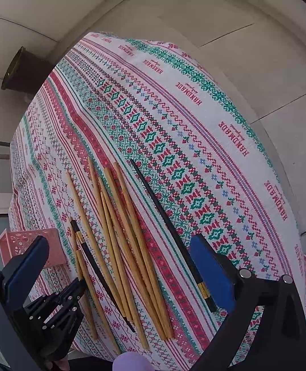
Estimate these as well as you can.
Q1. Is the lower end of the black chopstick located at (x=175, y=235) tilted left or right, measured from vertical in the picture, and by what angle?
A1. right by 29°

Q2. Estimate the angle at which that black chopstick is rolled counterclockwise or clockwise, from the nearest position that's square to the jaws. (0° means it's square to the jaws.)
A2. counterclockwise by 32°

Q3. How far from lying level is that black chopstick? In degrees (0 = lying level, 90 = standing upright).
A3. 1°

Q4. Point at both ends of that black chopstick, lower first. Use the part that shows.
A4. (x=214, y=311) and (x=130, y=158)

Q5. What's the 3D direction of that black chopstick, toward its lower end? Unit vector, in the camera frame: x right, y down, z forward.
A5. (0.50, 0.82, -0.27)

